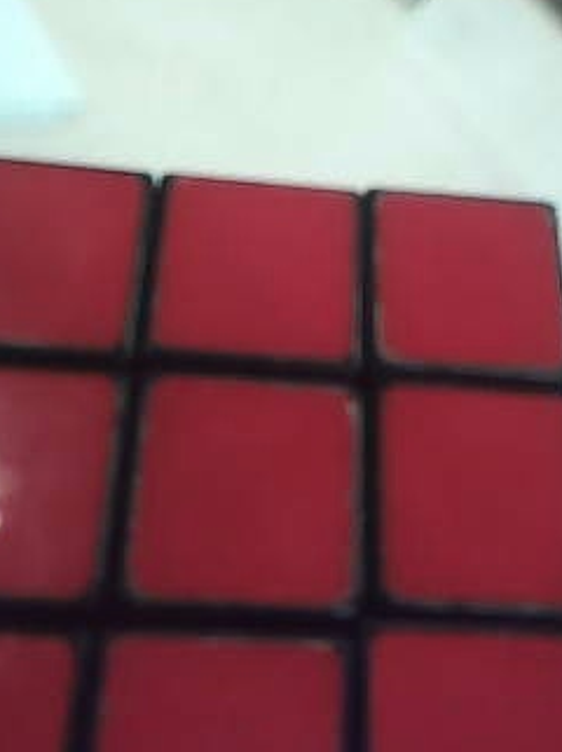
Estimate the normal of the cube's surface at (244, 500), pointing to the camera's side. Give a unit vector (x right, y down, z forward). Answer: [0.13, -0.32, -0.94]
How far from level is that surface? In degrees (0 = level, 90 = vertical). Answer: 32°
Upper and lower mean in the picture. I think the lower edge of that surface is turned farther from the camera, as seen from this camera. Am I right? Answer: no
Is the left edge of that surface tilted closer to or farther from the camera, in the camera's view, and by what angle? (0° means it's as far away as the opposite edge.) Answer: 6° closer
